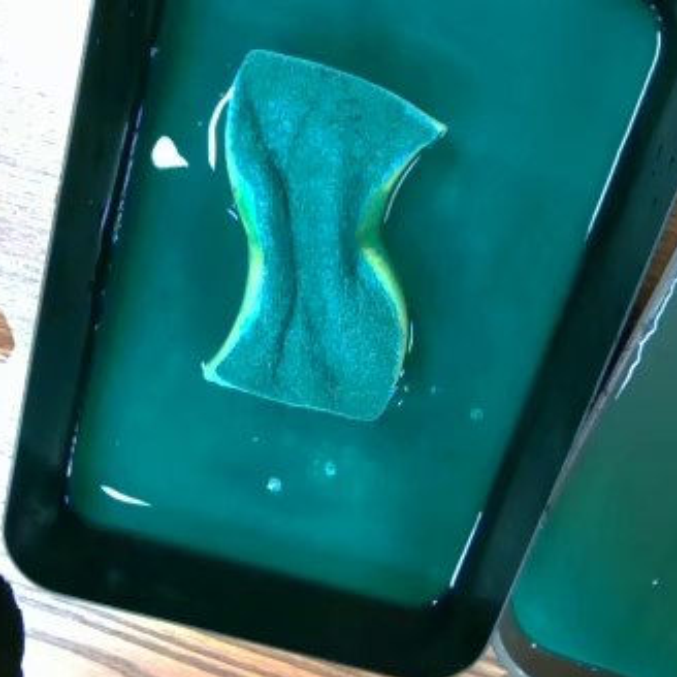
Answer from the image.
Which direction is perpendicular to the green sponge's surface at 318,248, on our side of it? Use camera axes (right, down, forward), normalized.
(0.01, 0.24, -0.97)

